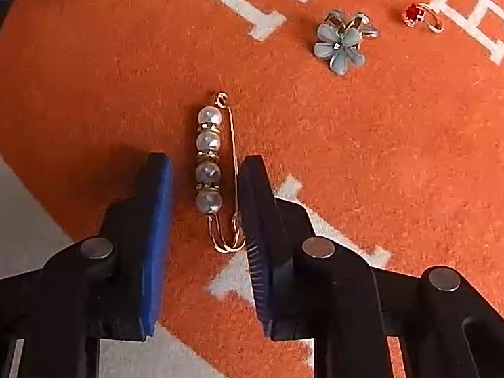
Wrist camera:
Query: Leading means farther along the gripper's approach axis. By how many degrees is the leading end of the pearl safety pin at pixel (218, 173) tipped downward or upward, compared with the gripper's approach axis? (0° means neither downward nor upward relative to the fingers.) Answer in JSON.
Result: {"direction": "up", "degrees": 47}
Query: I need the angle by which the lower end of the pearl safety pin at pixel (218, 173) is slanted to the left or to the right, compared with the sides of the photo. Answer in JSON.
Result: {"direction": "right", "degrees": 3}
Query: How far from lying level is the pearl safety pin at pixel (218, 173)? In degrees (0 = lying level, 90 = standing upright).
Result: 1 degree
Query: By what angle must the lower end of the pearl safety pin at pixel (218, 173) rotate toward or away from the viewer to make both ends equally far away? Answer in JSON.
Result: {"turn": "away", "degrees": 14}
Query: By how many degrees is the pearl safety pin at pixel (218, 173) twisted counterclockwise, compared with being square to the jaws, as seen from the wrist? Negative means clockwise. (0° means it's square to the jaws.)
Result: 4
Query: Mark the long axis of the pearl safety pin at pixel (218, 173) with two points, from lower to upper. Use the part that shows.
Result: (222, 253) and (213, 92)
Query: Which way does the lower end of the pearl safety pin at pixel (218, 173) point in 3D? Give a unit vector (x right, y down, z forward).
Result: x=0.09, y=0.98, z=-0.20
